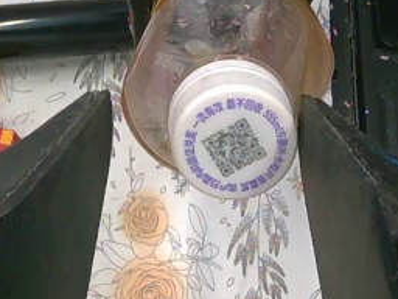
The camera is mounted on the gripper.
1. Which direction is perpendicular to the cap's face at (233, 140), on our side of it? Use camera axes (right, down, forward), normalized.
x=0.02, y=0.46, z=-0.89
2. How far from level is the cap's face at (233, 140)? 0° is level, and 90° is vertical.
41°
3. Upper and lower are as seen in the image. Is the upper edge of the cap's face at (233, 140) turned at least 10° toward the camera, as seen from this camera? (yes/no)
Yes
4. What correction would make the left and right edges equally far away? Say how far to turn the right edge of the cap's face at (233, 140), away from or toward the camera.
Turn it toward the camera by 5°
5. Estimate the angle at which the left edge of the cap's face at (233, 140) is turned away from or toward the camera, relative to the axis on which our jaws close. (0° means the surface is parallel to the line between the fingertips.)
Toward by 3°
